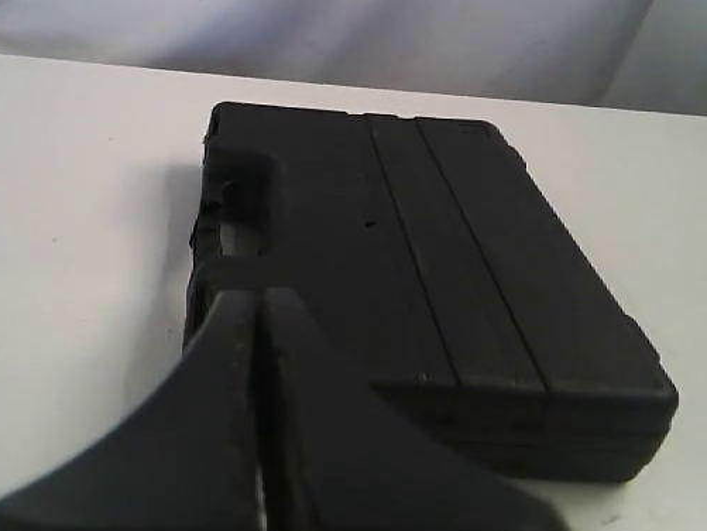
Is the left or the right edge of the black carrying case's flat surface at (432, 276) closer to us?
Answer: The left edge.
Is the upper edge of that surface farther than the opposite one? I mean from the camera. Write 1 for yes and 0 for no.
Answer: 1
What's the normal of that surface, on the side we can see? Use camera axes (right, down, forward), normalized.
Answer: (0.18, -0.78, -0.60)
